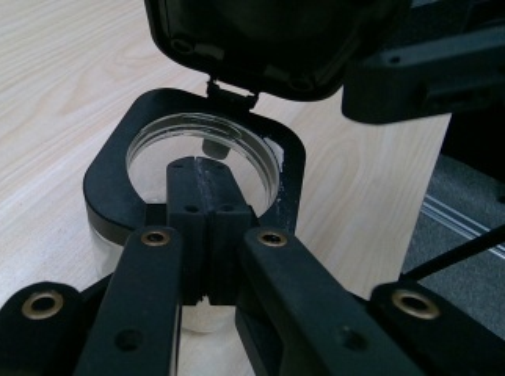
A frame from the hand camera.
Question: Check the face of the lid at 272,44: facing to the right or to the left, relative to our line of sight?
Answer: Left.

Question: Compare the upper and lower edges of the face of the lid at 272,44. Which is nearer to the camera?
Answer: Upper.

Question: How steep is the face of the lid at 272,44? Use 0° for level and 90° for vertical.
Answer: 70°.

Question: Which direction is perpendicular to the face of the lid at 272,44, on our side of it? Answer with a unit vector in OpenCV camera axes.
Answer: (-0.30, 0.88, -0.36)

